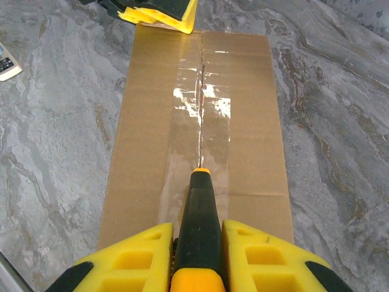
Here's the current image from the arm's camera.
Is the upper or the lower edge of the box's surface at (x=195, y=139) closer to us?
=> lower
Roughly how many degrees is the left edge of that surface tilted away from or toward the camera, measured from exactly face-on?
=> 4 deg toward
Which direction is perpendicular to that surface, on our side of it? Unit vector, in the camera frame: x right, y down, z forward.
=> x=0.05, y=-0.39, z=-0.92
